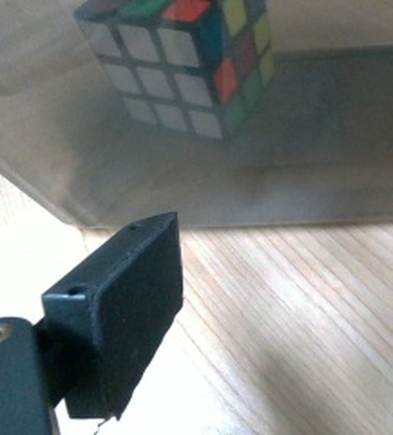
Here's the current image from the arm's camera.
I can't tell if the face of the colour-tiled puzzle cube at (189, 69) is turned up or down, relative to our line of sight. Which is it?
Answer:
down
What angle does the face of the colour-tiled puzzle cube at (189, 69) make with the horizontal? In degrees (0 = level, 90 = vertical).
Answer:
84 degrees
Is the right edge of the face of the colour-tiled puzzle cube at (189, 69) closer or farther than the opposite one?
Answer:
closer
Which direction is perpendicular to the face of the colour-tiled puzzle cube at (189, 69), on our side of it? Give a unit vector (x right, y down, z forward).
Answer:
x=-0.14, y=0.87, z=-0.48
